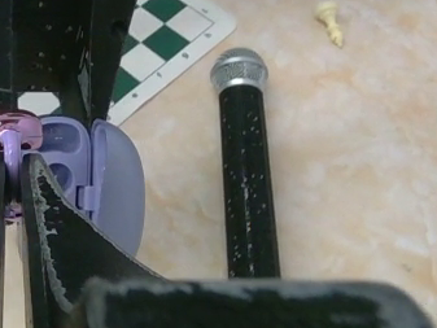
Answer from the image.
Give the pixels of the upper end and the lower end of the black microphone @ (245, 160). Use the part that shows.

(237, 48) and (253, 278)

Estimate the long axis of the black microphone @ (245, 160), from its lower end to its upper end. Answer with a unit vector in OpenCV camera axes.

(-0.02, -0.91, 0.42)

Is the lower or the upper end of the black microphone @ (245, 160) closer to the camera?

lower

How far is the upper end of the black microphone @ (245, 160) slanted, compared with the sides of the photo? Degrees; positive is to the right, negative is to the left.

-4

